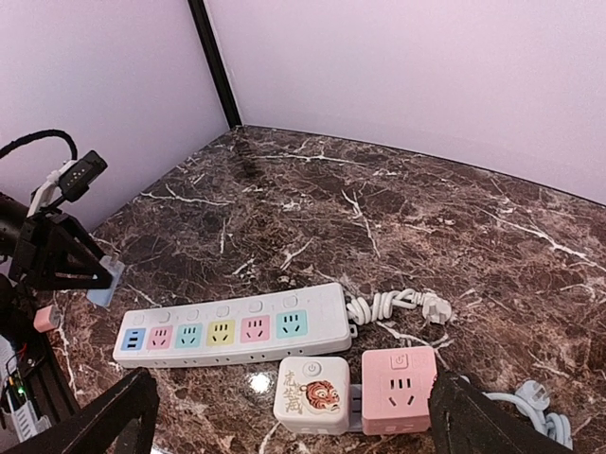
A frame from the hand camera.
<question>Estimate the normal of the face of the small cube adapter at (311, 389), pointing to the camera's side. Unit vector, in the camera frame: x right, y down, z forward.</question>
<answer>(-0.17, -0.74, -0.65)</answer>
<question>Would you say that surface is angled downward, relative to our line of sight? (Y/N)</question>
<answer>N</answer>
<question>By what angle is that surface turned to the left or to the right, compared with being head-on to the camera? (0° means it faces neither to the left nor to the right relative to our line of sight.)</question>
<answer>9 deg left.</answer>
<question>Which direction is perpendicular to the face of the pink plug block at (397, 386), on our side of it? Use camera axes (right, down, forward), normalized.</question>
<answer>(-0.17, -0.75, -0.64)</answer>
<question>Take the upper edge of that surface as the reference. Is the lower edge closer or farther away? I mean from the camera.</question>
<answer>Closer.</answer>
